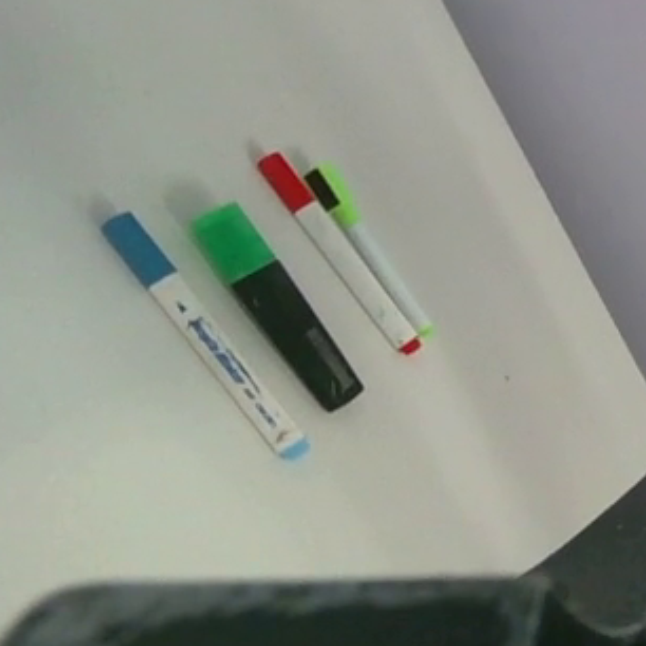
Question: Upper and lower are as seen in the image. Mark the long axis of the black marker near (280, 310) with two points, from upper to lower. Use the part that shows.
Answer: (207, 213) and (349, 402)

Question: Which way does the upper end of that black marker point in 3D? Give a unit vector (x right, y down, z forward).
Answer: x=-0.56, y=-0.83, z=-0.03

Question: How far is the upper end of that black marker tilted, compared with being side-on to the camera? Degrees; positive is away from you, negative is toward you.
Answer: 0

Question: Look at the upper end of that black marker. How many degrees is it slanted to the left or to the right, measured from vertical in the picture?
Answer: To the left by 37°.

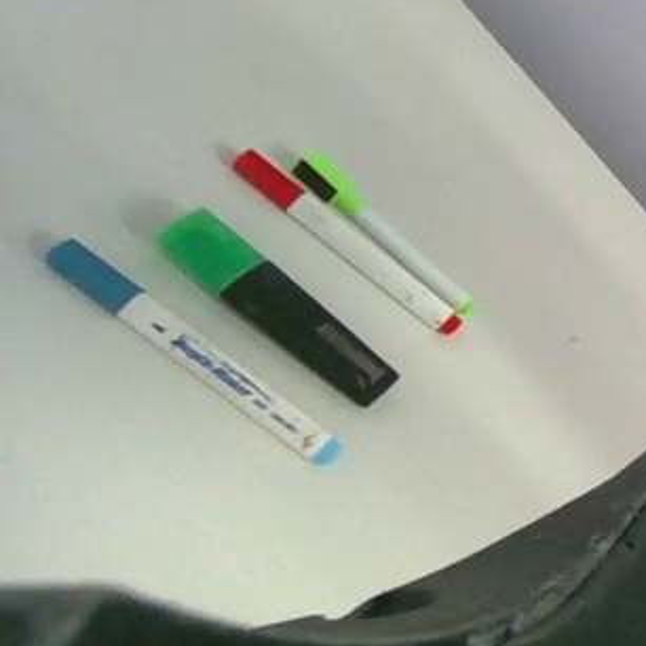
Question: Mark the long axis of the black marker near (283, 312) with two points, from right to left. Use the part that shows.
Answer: (379, 395) and (176, 220)

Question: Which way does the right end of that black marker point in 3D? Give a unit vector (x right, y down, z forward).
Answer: x=0.70, y=0.71, z=-0.10

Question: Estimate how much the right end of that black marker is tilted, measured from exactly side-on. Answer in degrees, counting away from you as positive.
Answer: -8

